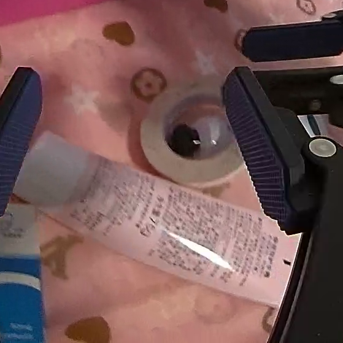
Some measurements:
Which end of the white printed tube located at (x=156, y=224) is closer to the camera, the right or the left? The left end
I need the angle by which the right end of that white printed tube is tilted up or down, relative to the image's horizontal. Down by 21 degrees
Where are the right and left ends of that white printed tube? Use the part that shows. (x=296, y=266) and (x=23, y=161)
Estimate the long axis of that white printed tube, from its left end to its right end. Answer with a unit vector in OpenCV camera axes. x=0.85, y=0.41, z=0.33
